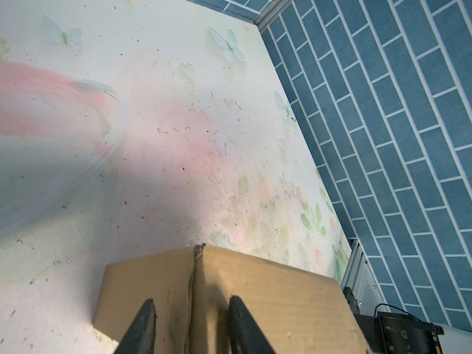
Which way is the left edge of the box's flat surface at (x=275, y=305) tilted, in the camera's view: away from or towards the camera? towards the camera
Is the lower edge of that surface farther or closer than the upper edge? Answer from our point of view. closer
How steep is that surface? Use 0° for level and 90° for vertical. 11 deg
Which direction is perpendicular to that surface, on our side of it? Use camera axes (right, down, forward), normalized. x=0.76, y=-0.44, z=-0.48
